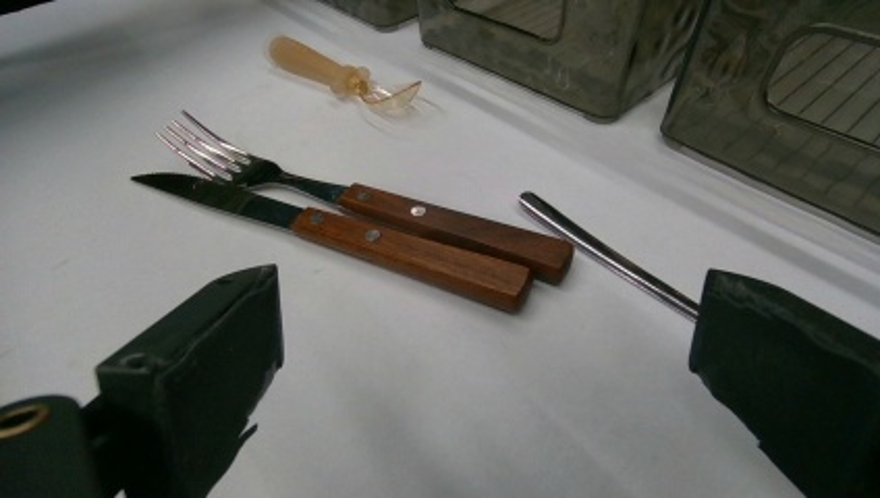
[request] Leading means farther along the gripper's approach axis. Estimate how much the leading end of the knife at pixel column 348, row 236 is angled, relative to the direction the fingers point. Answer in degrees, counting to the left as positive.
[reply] 63
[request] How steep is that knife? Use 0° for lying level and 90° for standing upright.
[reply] 2 deg
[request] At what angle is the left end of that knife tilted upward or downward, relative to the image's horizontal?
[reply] up by 18 deg
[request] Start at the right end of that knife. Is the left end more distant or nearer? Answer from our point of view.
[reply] more distant
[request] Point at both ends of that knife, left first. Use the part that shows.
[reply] column 136, row 169 and column 528, row 292
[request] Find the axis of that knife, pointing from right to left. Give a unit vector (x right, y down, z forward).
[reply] [-0.88, -0.27, 0.39]
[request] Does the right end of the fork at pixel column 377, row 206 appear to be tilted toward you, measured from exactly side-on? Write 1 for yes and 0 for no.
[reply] 1
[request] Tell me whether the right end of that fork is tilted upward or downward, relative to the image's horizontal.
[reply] down
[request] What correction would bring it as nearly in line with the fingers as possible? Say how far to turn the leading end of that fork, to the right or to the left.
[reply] turn it right by 61 deg
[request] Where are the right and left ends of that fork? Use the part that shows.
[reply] column 571, row 262 and column 154, row 142
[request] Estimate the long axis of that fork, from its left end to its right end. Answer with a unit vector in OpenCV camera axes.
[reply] [0.87, 0.27, -0.42]
